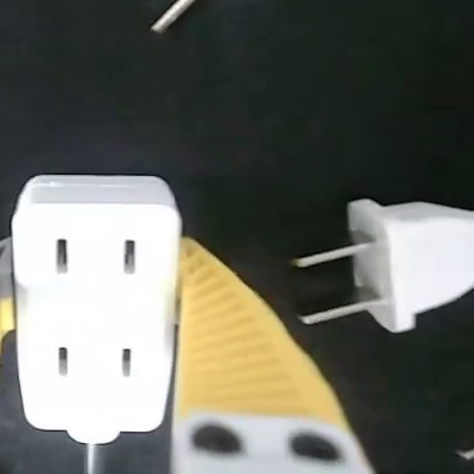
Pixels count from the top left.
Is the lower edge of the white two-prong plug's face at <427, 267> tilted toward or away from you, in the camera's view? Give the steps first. Normal (right, down, forward): x=0.26, y=0.44, z=-0.86
Result: Away from me
